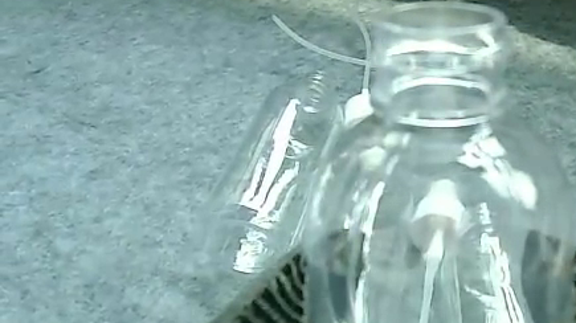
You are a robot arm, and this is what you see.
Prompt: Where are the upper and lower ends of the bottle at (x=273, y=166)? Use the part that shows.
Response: (x=317, y=71) and (x=227, y=268)

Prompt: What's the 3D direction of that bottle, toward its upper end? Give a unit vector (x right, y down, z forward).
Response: x=0.27, y=-0.67, z=0.69

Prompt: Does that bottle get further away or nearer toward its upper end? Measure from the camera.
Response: Further away

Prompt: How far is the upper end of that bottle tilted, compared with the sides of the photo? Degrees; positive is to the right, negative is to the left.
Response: 24

